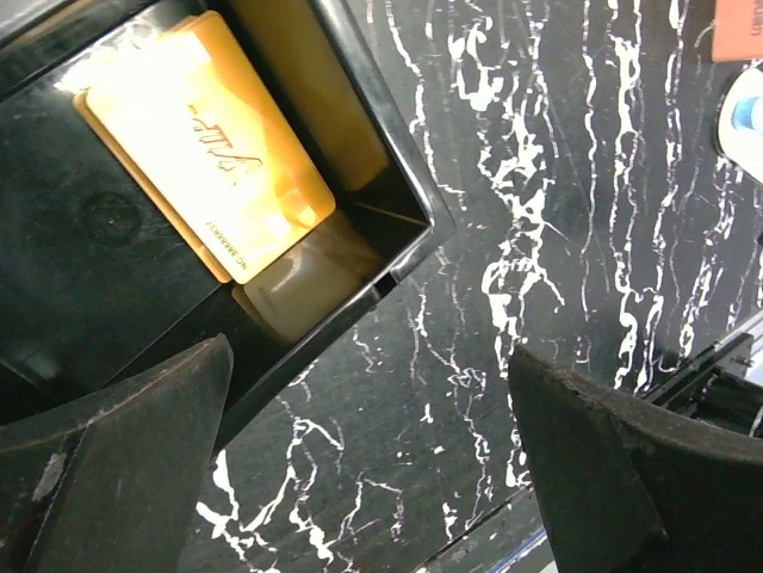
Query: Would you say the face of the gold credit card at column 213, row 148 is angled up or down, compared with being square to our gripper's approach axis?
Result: up
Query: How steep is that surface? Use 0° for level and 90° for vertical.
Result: 2 deg
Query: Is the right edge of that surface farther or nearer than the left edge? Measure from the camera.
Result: farther
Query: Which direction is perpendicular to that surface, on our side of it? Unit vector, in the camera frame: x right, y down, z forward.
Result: [0.53, 0.25, -0.81]
